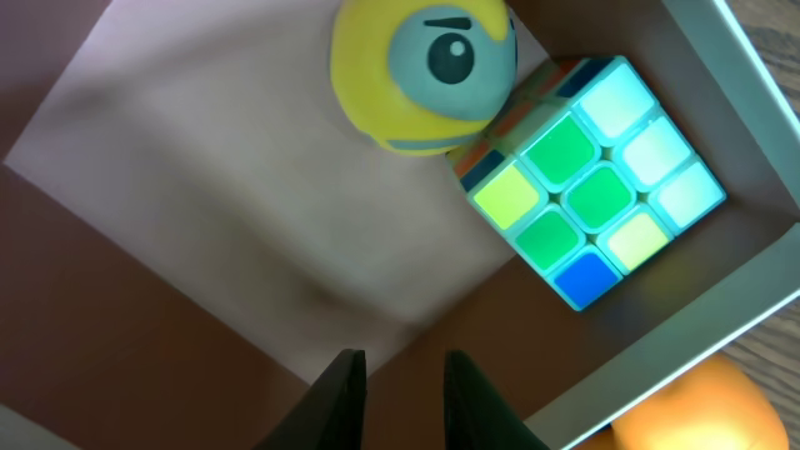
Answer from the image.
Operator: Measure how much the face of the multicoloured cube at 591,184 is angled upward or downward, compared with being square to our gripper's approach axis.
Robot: Up by 3°
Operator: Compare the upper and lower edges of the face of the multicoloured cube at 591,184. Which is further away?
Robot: Lower
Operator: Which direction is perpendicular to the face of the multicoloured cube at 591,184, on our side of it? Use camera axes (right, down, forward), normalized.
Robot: [0.00, 0.37, -0.93]
